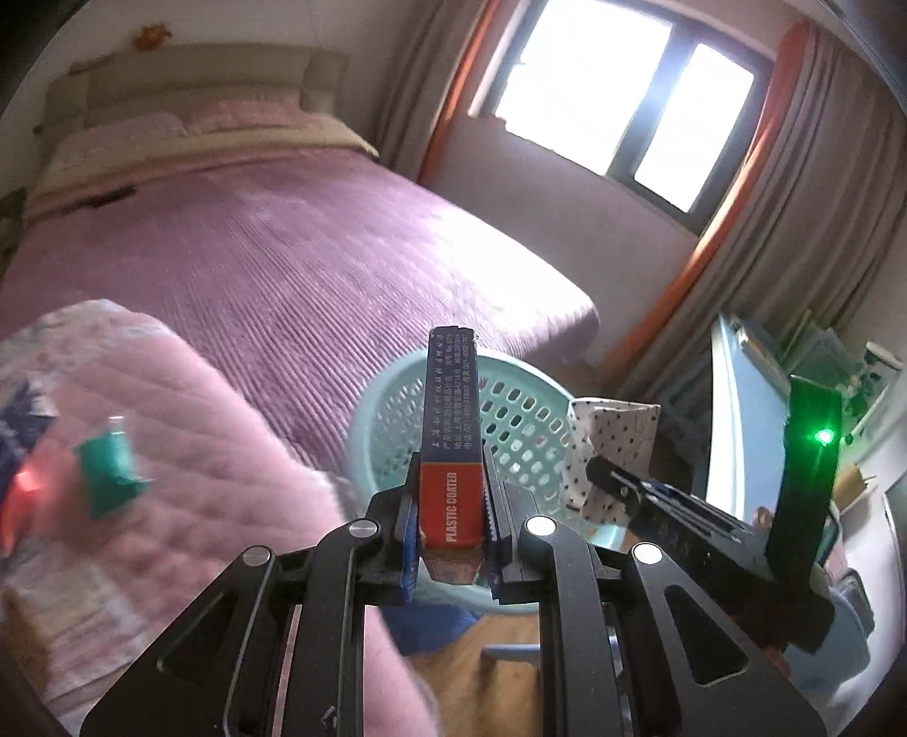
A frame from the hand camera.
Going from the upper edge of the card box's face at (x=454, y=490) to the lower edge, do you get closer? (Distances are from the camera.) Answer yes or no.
yes
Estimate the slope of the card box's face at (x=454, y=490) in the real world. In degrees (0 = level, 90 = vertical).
23°
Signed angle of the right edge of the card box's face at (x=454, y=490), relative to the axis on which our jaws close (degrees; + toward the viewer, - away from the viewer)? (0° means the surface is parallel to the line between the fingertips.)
4
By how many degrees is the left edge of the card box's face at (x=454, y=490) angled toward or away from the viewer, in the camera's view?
3° away from the viewer
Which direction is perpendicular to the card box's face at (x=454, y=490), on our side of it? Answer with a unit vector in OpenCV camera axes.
(-0.05, -0.68, -0.73)
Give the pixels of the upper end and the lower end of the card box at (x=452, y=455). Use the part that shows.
(x=452, y=326) and (x=453, y=584)
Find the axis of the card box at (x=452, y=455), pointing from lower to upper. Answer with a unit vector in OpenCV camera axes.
(-0.01, -0.72, 0.69)
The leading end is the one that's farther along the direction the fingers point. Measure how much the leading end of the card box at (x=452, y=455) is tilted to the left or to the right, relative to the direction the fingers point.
0°
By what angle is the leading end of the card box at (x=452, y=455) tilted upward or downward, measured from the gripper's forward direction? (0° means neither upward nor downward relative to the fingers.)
32° upward
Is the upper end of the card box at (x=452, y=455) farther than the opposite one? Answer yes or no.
yes
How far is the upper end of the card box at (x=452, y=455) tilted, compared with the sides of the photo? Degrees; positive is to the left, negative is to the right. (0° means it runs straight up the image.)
0
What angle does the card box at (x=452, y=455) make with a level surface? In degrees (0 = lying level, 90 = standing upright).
3°
